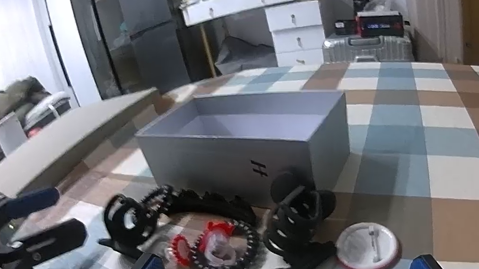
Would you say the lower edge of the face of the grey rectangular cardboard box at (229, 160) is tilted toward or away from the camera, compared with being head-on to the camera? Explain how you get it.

Normal (right, down, forward): (-0.45, 0.45, -0.77)
Result: away

